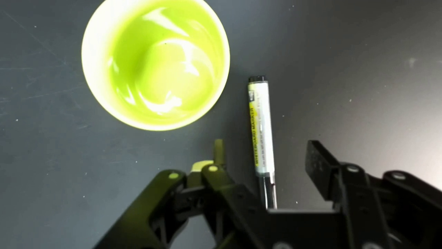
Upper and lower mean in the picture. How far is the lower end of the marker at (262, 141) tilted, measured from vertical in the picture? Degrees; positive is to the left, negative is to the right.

-6

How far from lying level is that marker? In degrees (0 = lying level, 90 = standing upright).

4 deg.

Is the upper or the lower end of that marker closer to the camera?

Upper.

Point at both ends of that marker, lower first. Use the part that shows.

(269, 209) and (256, 76)

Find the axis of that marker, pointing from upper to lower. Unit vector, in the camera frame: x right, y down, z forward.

[0.12, 0.98, 0.13]

